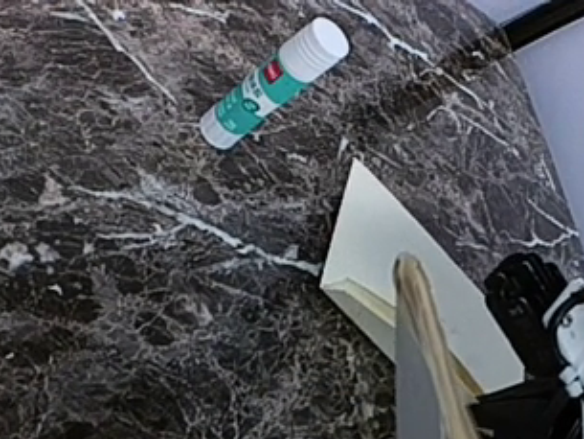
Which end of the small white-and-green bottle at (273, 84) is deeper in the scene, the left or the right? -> the left end
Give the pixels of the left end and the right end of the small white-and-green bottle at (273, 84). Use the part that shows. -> (209, 142) and (341, 29)
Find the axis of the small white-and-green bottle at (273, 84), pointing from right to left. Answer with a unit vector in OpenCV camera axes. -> [-0.63, 0.45, 0.63]
